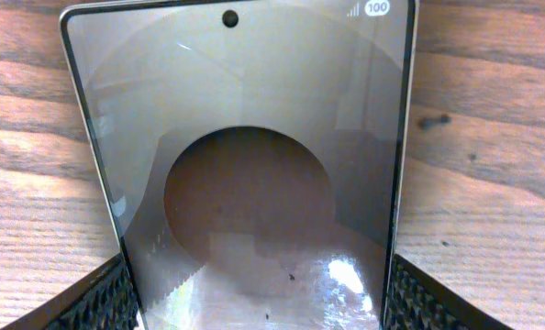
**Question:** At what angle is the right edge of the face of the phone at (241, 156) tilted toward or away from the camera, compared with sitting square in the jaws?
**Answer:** 0 degrees

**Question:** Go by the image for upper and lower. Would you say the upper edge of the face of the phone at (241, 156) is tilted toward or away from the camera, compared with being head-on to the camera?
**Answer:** Toward the camera

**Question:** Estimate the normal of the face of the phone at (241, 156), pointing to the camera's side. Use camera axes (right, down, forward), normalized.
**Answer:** (0.01, 0.35, -0.94)

